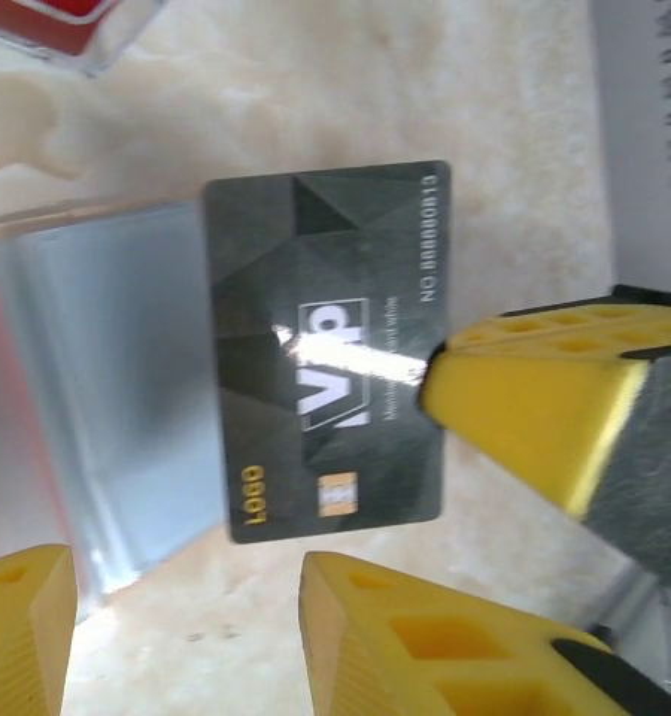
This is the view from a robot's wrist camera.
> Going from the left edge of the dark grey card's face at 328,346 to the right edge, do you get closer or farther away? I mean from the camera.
Farther away.
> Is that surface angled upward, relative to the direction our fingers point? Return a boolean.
True
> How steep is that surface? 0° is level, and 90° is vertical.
41°.
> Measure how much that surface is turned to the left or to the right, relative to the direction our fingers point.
To the right by 5°.
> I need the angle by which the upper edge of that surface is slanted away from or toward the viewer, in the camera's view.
Toward the viewer by 14°.
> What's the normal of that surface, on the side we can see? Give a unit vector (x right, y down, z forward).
[0.31, 0.25, -0.92]
